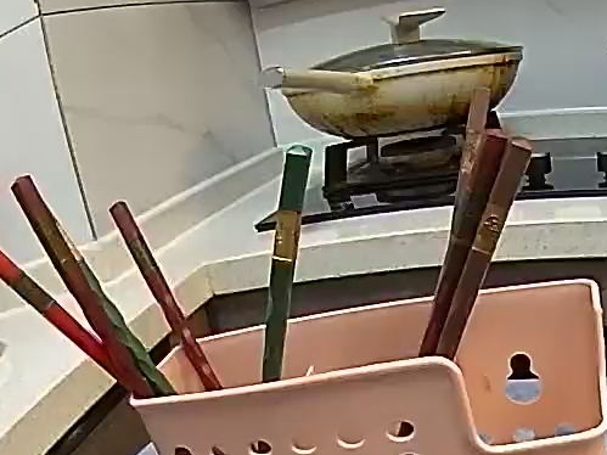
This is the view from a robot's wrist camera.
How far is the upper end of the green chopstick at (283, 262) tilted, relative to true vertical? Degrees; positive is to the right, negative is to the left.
19
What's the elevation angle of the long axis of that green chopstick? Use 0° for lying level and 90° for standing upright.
65 degrees
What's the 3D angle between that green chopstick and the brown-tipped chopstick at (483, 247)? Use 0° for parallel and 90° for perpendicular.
7 degrees
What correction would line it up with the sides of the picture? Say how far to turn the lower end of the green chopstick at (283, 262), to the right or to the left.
Turn it 7 degrees to the right
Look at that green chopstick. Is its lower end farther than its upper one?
Yes
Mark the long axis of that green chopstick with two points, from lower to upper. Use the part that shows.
(270, 381) and (299, 145)
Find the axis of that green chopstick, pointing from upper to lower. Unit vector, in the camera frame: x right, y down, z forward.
(-0.10, 0.89, 0.45)
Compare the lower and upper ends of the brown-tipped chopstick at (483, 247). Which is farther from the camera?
The lower end
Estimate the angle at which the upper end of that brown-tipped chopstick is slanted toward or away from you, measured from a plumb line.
7 degrees toward me
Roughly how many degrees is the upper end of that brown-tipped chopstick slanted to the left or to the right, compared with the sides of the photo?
21 degrees to the right
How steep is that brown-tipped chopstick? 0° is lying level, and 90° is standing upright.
63 degrees
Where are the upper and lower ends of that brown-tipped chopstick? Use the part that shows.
(525, 140) and (443, 356)
